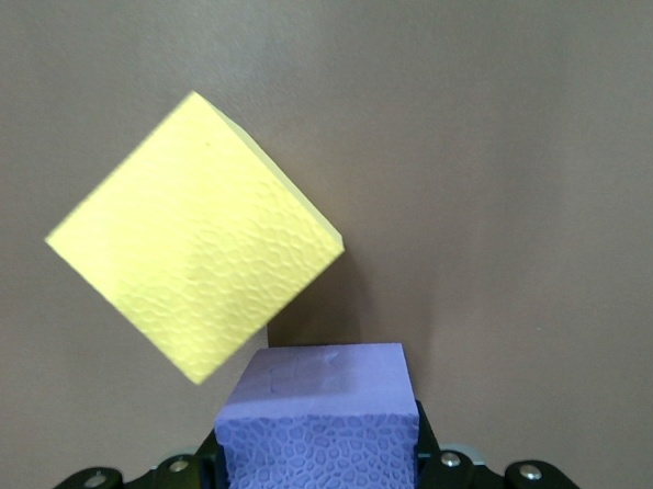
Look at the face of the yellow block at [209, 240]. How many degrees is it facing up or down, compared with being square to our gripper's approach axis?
0 degrees
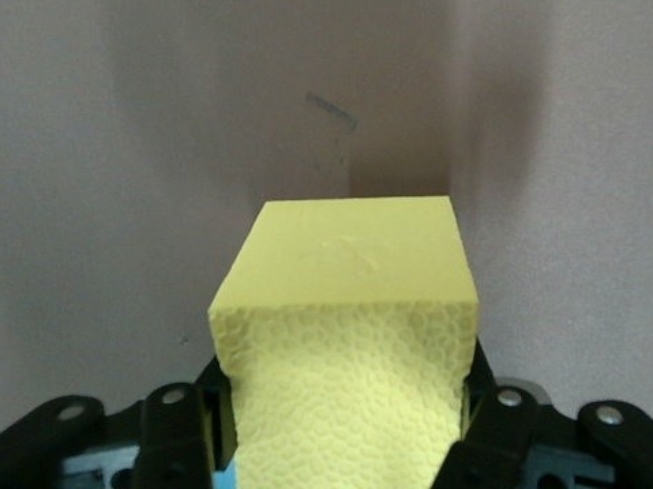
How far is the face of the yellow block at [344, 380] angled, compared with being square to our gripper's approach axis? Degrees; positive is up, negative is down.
-12
